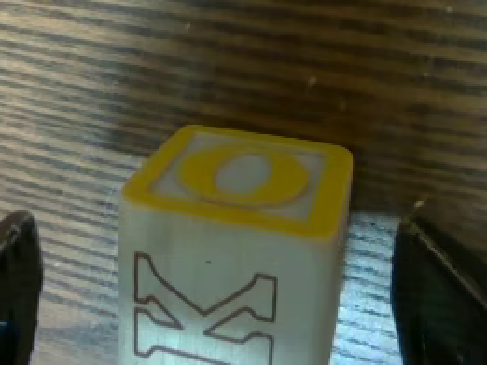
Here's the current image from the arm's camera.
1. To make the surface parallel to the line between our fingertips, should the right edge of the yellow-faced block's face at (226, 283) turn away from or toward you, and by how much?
turn it away from me by 15°
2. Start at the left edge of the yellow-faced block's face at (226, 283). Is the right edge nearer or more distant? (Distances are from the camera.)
nearer
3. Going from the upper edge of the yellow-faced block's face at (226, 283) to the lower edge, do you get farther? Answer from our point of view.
yes
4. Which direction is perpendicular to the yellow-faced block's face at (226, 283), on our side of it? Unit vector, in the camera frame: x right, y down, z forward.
(-0.22, 0.38, -0.90)
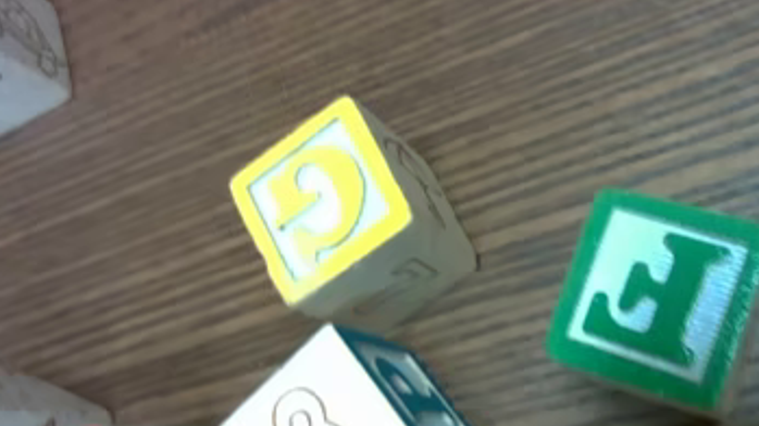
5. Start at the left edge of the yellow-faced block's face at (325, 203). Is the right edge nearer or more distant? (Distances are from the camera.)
nearer
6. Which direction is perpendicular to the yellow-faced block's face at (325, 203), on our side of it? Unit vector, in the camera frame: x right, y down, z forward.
(-0.49, -0.31, -0.82)
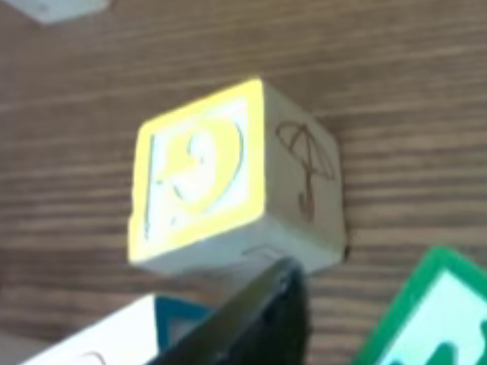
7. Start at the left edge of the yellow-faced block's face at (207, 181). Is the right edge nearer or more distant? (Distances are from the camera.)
nearer
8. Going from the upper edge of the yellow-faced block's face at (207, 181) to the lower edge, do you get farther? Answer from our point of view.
no
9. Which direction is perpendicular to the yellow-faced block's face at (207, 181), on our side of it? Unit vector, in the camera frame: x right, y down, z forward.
(-0.59, -0.34, -0.73)
